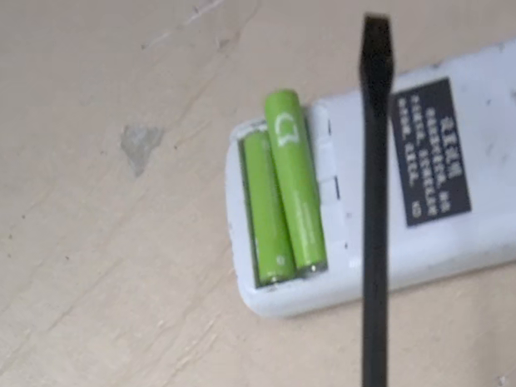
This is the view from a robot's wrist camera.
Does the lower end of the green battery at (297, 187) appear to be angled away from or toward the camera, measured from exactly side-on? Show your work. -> Ends: lower (313, 273); upper (280, 90)
Axis, upper to lower (right, down, forward): x=0.13, y=0.84, z=-0.52
Result: toward
